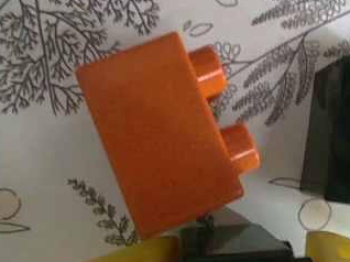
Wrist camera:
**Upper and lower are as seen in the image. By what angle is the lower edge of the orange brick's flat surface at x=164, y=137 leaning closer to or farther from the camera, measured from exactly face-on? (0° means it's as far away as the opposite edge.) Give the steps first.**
Normal (right, down, forward): x=-0.04, y=-0.06, z=-1.00
Result: 2° closer

